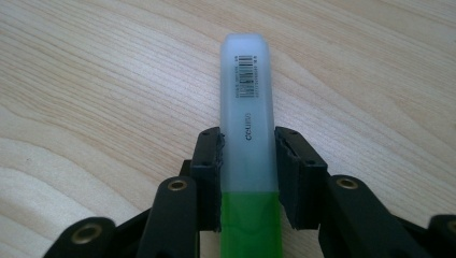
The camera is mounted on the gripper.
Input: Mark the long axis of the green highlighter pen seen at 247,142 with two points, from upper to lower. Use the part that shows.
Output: 245,33 and 249,257
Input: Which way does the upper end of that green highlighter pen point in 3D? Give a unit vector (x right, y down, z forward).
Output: (0.01, -0.95, 0.33)
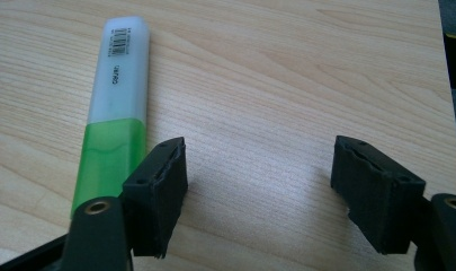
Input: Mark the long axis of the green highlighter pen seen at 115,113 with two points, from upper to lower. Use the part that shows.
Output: 130,14 and 101,212
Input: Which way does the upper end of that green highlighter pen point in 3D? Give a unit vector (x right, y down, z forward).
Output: (-0.12, -0.85, 0.51)
